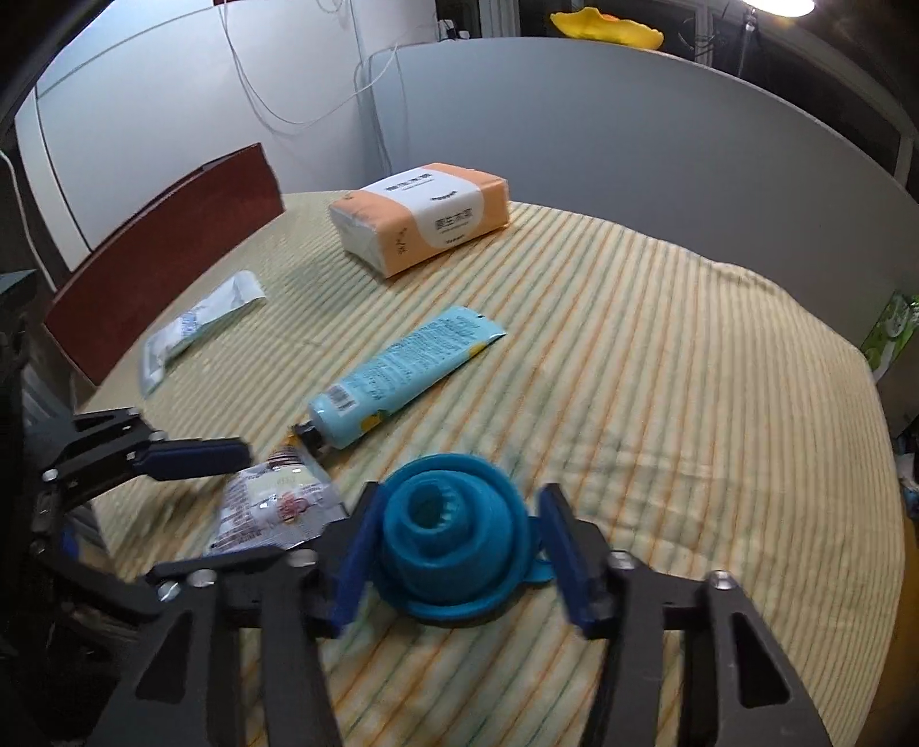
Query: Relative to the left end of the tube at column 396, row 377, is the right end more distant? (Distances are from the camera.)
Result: yes
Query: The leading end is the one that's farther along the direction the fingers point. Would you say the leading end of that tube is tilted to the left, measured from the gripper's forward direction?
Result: no
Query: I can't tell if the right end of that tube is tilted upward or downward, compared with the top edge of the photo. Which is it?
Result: up
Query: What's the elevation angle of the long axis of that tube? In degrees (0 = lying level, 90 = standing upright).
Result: 11°
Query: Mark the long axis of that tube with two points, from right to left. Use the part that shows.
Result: column 492, row 313 and column 303, row 444
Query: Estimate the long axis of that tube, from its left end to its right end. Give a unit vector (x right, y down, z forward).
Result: (0.65, -0.50, 0.57)
